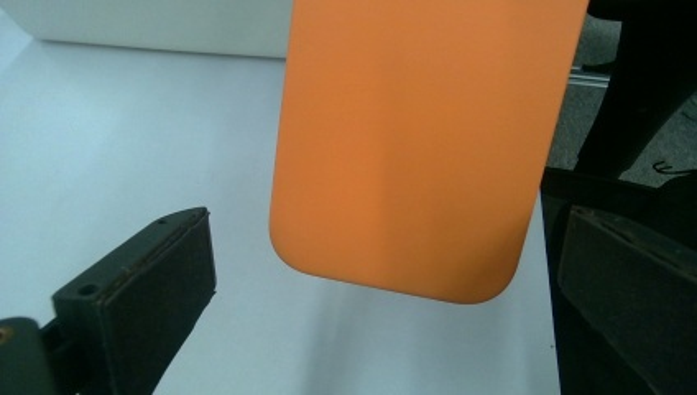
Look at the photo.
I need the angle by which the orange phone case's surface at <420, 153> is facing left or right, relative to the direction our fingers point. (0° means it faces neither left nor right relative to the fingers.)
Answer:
left by 7°
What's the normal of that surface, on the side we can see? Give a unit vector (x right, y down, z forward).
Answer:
[-0.12, 0.18, -0.98]
